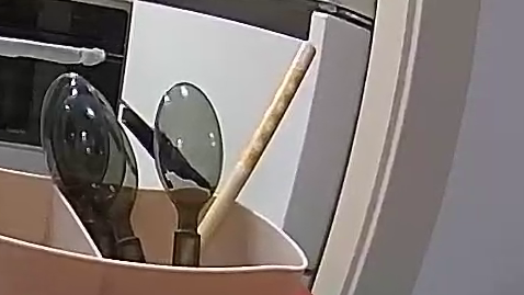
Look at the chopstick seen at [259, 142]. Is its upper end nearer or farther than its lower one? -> Farther
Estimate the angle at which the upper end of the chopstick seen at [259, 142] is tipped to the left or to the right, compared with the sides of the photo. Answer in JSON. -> {"direction": "right", "degrees": 30}
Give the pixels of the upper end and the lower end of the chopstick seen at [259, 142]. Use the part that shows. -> [312, 44] and [200, 238]
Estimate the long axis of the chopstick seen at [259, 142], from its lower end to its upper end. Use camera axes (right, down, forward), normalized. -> [0.49, -0.76, 0.43]
